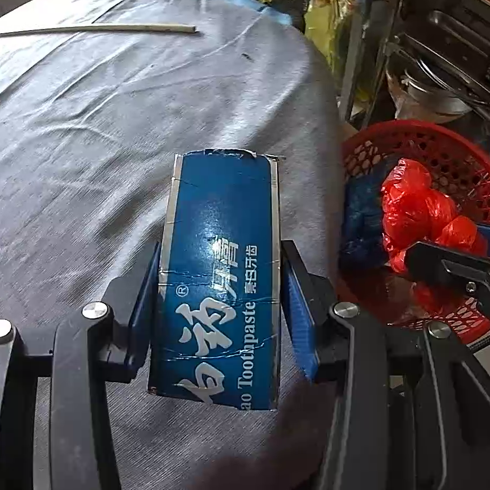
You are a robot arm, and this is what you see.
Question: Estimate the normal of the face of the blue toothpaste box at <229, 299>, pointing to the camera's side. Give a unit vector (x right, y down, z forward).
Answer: x=0.03, y=-0.29, z=-0.96

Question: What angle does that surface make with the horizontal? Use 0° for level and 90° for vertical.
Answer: 7°

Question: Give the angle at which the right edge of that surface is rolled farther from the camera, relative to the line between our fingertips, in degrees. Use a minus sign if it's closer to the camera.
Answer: -4

